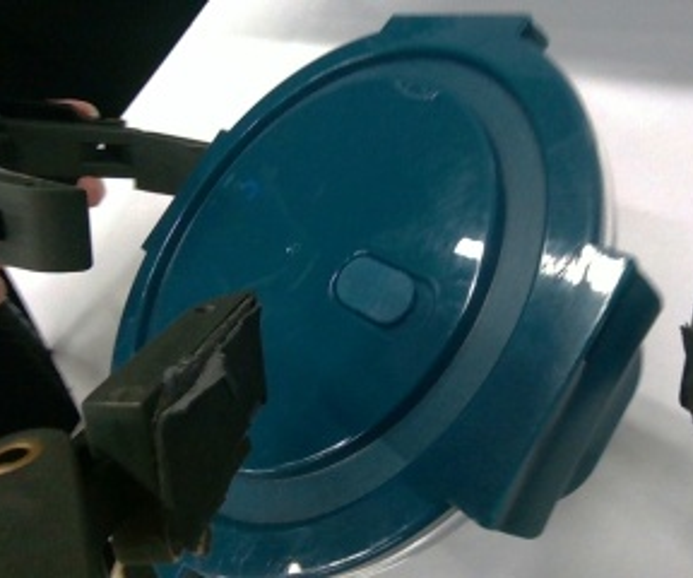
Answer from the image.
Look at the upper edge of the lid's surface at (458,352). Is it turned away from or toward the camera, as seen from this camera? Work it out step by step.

Normal (right, down, forward): (-0.61, -0.37, -0.70)
Result: Away.

